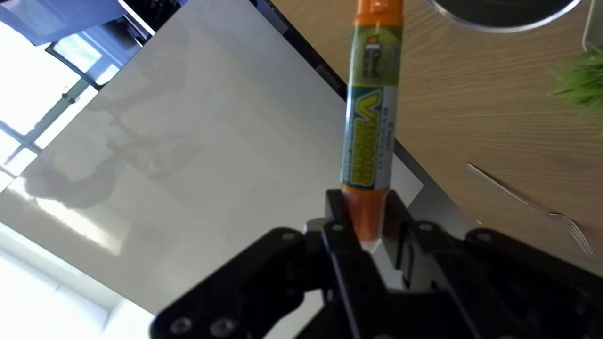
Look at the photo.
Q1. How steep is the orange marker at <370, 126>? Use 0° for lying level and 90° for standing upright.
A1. 48 degrees

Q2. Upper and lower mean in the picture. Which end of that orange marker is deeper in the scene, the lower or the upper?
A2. The lower end

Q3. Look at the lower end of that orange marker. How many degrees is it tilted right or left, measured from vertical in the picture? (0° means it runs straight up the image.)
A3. Left by 6 degrees

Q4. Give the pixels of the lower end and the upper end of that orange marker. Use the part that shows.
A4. <358, 241> and <384, 0>

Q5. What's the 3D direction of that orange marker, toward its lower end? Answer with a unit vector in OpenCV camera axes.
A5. x=-0.05, y=0.96, z=0.26

